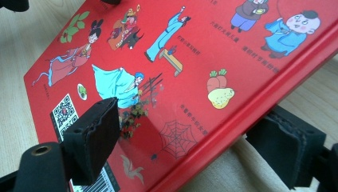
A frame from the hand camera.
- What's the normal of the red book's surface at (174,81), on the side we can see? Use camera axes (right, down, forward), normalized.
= [-0.43, -0.26, -0.86]
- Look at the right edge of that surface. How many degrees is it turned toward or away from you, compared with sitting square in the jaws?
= 26 degrees toward me
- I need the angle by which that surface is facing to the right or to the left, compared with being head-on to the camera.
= 25 degrees to the left
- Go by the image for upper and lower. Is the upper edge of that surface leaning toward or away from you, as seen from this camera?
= Away from me
